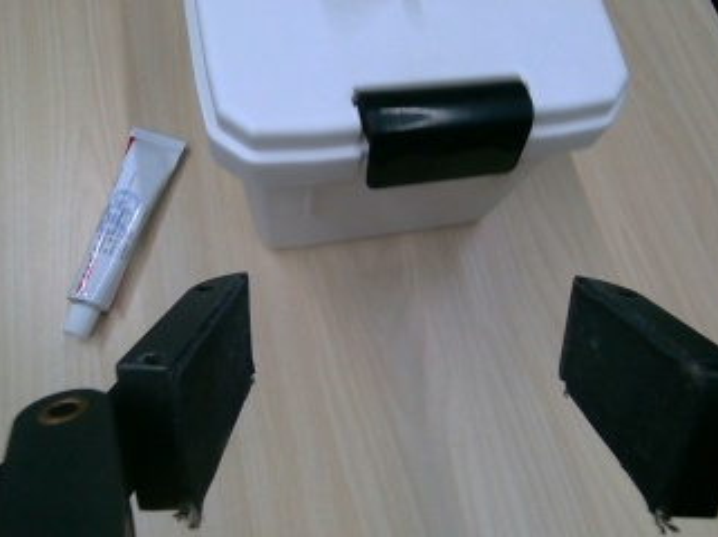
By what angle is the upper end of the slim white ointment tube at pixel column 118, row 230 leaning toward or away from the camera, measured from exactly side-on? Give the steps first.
Ends: upper column 162, row 132; lower column 73, row 333
Axis, lower to upper (right, down, forward): x=0.19, y=-0.90, z=0.39
Result: away from the camera by 20°
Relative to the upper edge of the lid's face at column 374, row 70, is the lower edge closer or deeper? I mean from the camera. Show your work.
Normal (right, down, forward): x=0.14, y=-0.27, z=-0.95
Result: closer
